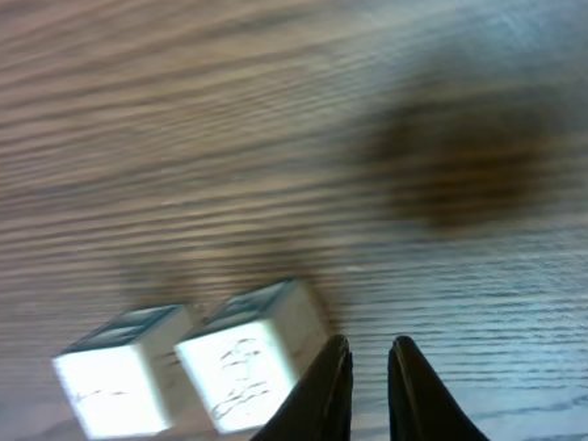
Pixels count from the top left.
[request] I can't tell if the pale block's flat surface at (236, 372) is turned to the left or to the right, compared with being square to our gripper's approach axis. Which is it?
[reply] Left.
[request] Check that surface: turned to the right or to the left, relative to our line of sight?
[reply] Left.
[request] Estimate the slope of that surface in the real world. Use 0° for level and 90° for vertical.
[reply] 5 degrees.
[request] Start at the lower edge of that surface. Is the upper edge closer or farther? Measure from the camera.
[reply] Closer.
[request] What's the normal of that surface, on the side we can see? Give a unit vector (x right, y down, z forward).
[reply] (-0.31, 0.27, -0.91)
